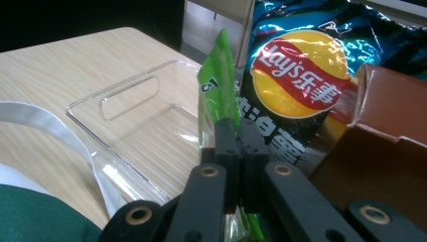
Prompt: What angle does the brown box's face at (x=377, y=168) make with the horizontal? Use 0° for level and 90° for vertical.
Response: 86°

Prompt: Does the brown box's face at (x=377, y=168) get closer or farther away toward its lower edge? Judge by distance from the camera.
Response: farther away

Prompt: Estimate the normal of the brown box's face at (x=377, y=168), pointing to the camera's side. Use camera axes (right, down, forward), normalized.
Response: [-0.49, 0.61, -0.63]

